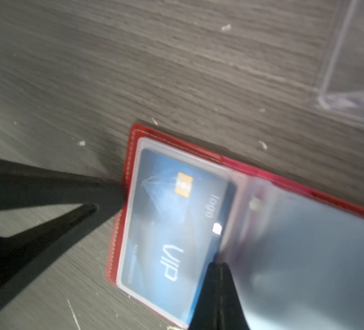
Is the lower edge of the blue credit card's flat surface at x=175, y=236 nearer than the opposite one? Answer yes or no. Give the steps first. Normal (right, down, forward): (-0.50, 0.13, -0.85)
Result: No.
